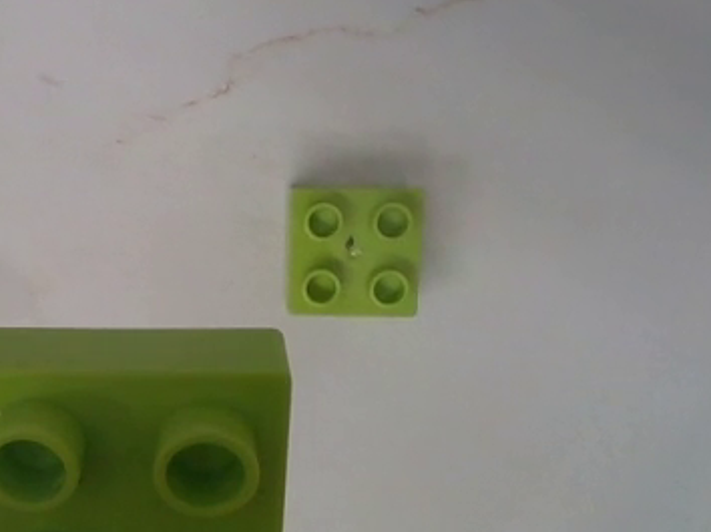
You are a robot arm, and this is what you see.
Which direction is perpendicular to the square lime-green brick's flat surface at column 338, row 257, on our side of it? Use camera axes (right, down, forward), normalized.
[0.12, 0.10, -0.99]

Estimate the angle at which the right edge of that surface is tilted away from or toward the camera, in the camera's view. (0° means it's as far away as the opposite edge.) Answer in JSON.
{"direction": "away", "degrees": 6}

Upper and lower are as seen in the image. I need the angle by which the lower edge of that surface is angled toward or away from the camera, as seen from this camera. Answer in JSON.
{"direction": "away", "degrees": 5}

